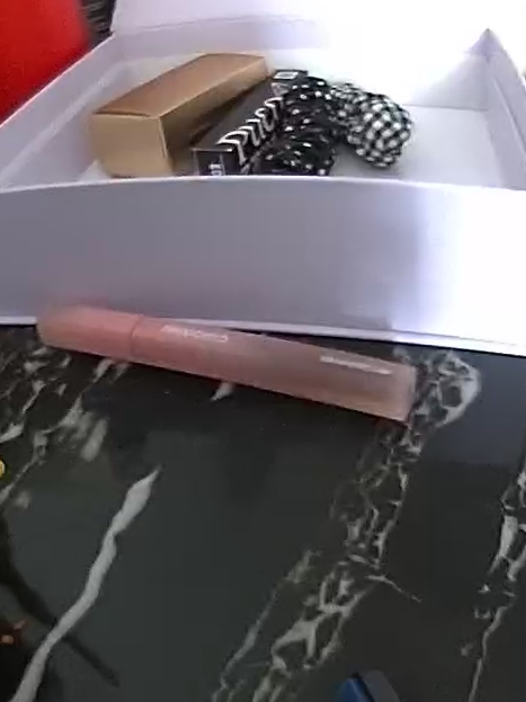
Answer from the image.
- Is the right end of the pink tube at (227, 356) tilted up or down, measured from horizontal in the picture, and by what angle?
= Down by 12 deg.
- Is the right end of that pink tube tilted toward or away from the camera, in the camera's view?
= Toward.
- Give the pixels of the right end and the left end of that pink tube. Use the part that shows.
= (415, 399) and (36, 320)
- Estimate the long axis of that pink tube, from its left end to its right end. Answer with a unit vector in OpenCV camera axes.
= [0.93, 0.19, -0.32]
